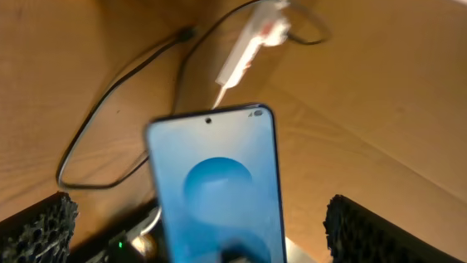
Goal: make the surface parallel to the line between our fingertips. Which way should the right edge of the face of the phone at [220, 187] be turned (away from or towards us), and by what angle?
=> turn it towards us by 2 degrees
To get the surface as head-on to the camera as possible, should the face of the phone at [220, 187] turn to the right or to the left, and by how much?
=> turn it to the left by 5 degrees
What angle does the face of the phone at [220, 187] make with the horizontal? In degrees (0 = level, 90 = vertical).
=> 64 degrees
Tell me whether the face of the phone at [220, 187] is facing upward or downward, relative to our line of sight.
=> downward
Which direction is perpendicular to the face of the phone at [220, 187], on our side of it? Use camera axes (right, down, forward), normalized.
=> [0.13, 0.30, -0.94]
